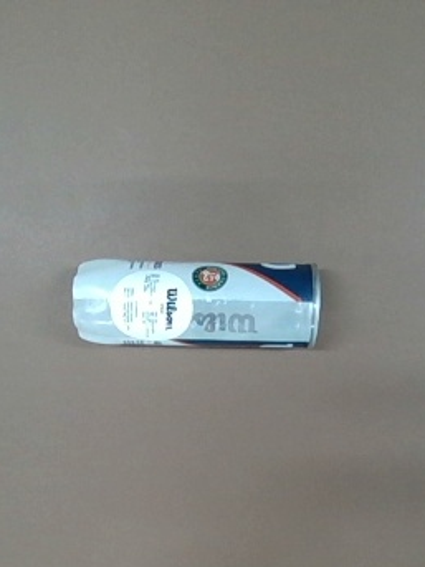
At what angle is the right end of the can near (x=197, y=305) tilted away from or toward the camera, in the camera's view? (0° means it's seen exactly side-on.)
0°

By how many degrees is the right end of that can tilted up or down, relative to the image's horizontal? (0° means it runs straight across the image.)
down by 1°

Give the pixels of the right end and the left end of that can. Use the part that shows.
(x=319, y=308) and (x=73, y=303)

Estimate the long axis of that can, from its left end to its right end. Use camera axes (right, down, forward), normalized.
(1.00, 0.02, 0.02)

